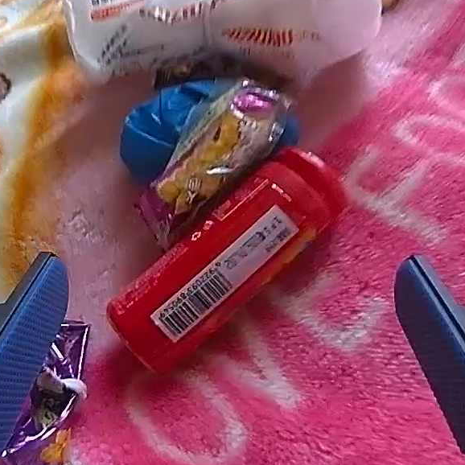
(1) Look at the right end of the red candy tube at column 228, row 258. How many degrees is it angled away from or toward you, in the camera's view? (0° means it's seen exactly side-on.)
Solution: 6° away.
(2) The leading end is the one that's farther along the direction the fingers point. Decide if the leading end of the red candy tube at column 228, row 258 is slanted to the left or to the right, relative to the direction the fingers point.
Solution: Right.
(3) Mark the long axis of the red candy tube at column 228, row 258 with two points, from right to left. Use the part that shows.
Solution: column 324, row 163 and column 129, row 349
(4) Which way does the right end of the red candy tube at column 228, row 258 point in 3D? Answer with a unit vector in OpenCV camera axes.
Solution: (0.71, -0.69, 0.14)
